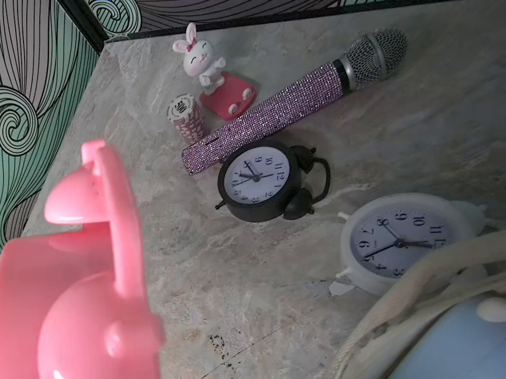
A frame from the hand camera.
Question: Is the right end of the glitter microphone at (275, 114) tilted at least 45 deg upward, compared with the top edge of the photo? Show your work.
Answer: Ends: right (406, 39); left (184, 165)
Result: No

